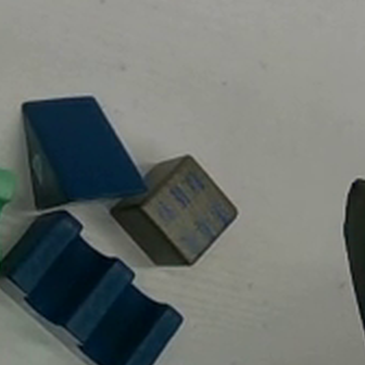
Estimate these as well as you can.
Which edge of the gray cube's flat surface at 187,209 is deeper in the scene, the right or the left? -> the right edge
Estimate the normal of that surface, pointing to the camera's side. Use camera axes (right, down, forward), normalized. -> [0.44, -0.07, -0.90]
